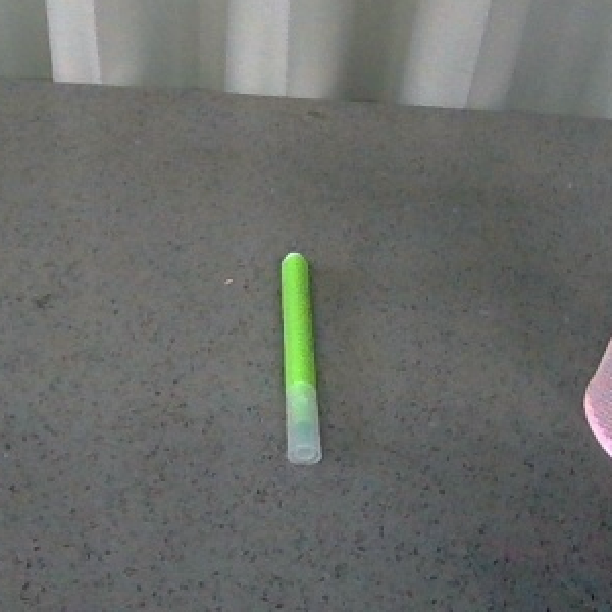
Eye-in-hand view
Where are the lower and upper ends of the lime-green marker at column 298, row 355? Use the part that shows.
column 304, row 464 and column 292, row 253
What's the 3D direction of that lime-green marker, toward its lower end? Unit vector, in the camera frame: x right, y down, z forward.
x=0.05, y=0.71, z=-0.70
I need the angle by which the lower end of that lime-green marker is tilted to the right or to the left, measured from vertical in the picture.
3° to the right
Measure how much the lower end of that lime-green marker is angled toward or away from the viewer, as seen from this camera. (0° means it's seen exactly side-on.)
42° toward the viewer
